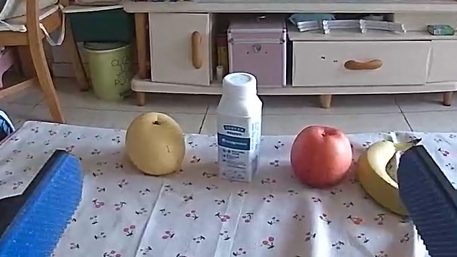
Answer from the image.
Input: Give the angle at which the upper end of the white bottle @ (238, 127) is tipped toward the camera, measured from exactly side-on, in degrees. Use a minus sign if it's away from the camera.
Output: 25
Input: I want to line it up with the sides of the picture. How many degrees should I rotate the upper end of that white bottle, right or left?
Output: turn it left by 2°
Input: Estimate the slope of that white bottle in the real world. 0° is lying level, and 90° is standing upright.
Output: 83°
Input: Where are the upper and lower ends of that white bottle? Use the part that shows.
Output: (240, 72) and (236, 181)
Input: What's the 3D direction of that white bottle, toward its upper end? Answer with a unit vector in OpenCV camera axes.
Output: x=0.03, y=-0.91, z=-0.42
